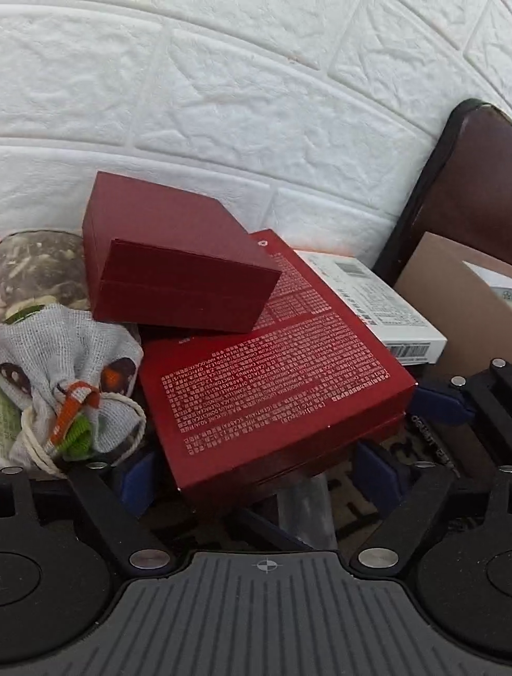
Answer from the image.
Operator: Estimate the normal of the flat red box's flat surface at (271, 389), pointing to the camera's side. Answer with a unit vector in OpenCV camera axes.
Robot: [-0.02, -0.69, -0.73]
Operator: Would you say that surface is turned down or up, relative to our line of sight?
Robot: up
